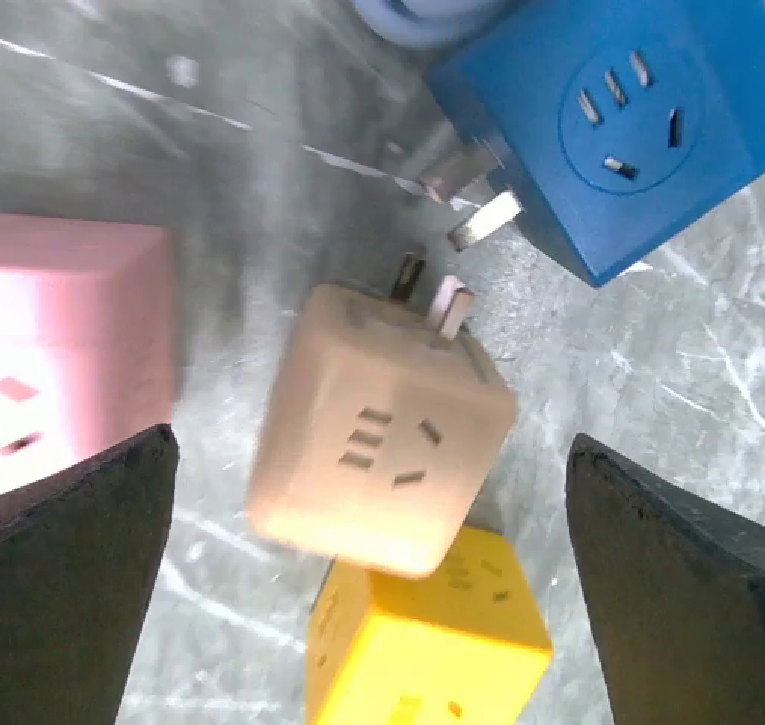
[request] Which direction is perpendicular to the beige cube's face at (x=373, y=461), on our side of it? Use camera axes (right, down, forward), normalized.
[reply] [0.10, 0.34, -0.94]
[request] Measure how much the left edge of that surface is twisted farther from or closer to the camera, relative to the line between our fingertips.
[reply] closer to the camera by 7 degrees
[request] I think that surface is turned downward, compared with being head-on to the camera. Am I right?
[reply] yes
